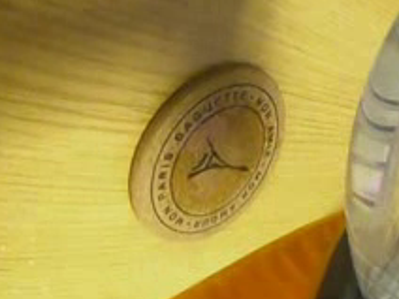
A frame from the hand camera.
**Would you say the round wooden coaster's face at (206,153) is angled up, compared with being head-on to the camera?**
no

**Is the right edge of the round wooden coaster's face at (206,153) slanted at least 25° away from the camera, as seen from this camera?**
yes

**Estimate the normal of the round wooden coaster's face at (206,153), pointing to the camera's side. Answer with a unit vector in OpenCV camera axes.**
(0.72, 0.31, -0.62)

